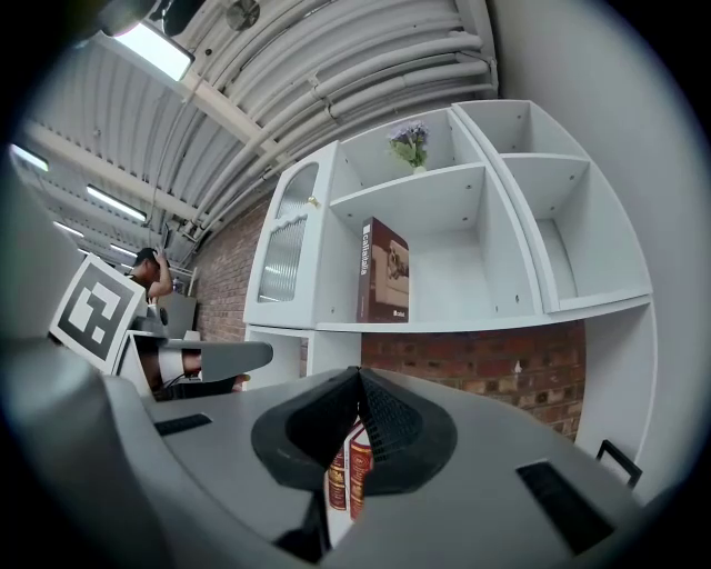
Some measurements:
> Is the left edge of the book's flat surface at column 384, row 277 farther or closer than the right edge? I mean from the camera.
Closer.
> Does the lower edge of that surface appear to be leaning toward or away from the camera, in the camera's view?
Toward.
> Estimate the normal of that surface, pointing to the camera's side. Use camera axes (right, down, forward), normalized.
[0.67, -0.11, -0.73]
